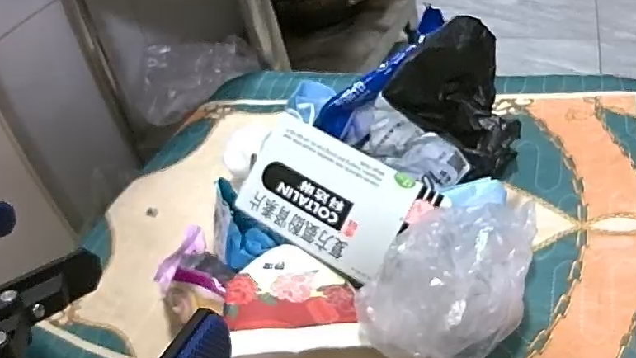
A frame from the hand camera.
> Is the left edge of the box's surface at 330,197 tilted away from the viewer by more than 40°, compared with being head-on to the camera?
no
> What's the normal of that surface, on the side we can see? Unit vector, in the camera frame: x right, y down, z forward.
(-0.34, -0.08, -0.94)
